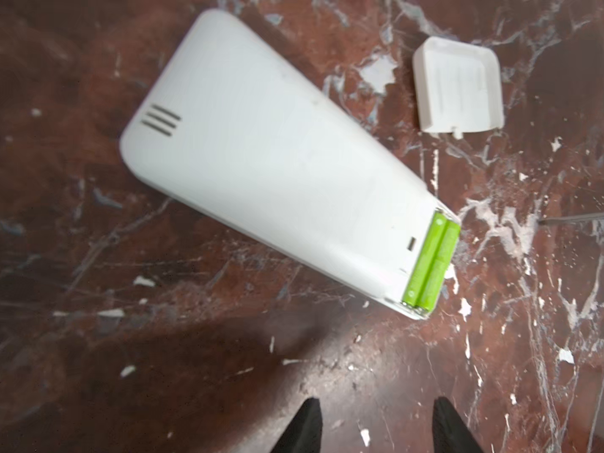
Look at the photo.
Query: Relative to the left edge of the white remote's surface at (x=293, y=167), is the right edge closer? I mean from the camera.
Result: No.
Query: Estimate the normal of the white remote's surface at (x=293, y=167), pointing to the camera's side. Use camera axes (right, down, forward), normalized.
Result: x=0.31, y=-0.04, z=-0.95
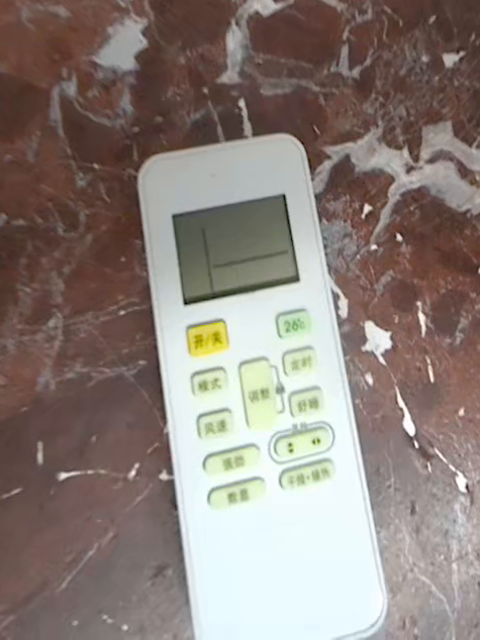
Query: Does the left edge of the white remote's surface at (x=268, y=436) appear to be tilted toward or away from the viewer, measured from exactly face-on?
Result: Toward.
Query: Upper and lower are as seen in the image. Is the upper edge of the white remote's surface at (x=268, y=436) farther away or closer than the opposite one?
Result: Closer.
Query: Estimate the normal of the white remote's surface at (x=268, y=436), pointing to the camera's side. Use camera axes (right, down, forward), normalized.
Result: x=0.12, y=0.10, z=-0.99
